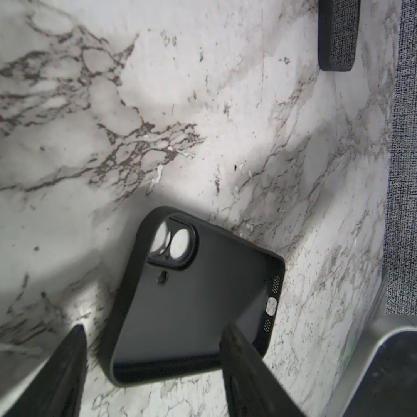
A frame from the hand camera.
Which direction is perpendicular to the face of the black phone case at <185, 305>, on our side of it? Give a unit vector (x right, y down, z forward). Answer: x=0.78, y=0.13, z=-0.61
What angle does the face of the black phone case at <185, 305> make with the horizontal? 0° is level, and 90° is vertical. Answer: 0 degrees
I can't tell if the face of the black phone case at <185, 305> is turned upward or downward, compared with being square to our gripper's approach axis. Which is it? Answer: up
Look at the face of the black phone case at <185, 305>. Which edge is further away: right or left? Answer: right
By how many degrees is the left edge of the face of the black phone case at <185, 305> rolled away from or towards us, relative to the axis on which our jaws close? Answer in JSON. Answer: {"direction": "towards", "degrees": 39}
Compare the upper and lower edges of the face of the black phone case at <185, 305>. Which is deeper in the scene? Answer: lower
